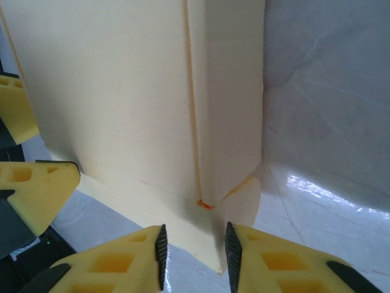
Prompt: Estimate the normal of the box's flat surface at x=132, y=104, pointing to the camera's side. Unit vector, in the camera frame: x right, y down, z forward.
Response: [-0.61, 0.37, -0.70]

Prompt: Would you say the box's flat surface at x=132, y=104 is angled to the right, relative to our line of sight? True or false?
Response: false

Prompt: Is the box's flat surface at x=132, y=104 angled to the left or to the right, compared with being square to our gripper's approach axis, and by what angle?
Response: left by 38 degrees

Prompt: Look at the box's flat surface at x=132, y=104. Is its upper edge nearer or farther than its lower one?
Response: nearer

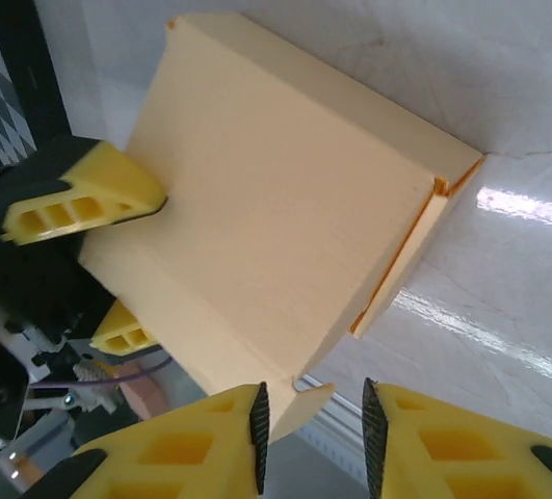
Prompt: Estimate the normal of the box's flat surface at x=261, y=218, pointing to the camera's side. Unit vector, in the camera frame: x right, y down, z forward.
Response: [-0.53, 0.09, -0.85]

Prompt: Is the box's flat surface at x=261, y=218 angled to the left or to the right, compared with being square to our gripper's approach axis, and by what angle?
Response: left by 28 degrees

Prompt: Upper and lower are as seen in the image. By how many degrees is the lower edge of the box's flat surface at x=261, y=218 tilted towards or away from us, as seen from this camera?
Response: away by 2 degrees

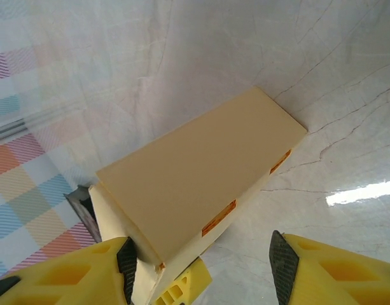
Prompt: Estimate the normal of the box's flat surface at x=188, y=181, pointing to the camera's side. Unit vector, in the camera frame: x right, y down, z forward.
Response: [0.19, -0.55, -0.81]

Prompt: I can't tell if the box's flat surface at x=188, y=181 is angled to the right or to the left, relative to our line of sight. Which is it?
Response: right

